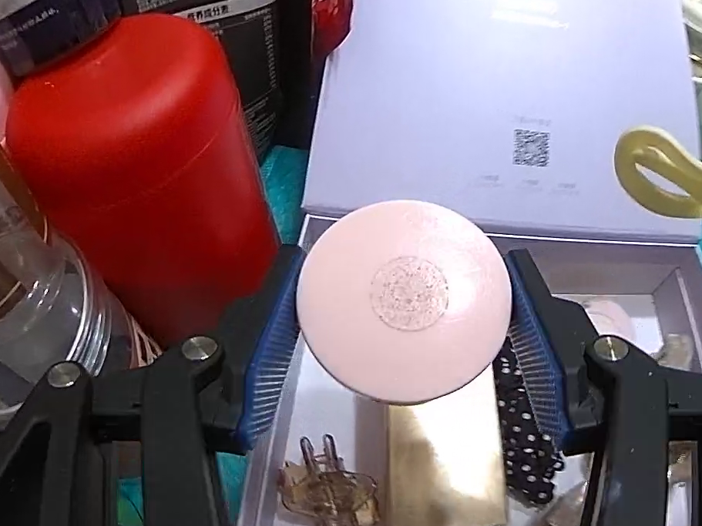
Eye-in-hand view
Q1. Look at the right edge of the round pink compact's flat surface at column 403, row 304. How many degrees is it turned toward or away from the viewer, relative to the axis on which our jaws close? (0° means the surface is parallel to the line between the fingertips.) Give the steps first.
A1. Normal (right, down, forward): [-0.05, -0.32, -0.95]
Line between the fingertips: [1.00, 0.02, -0.08]
Result: away by 2 deg

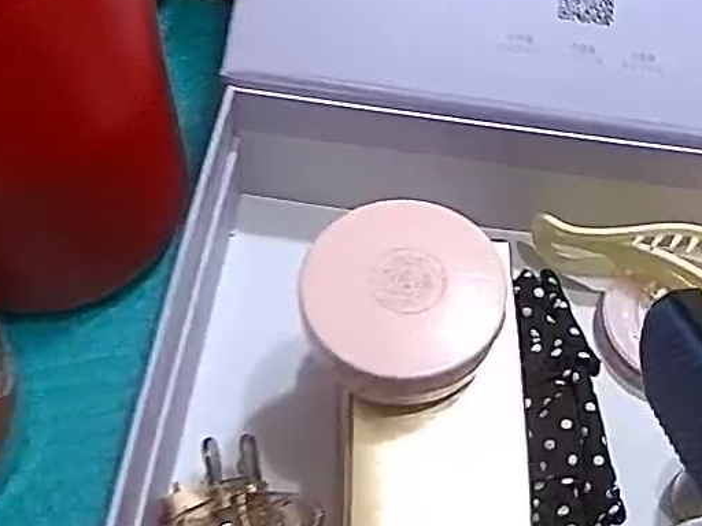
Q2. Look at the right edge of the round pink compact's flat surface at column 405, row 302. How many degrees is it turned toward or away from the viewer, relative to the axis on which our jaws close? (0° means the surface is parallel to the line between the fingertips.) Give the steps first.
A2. Normal (right, down, forward): [0.03, -0.48, -0.87]
Line between the fingertips: [1.00, 0.00, 0.07]
Result: toward by 1 deg

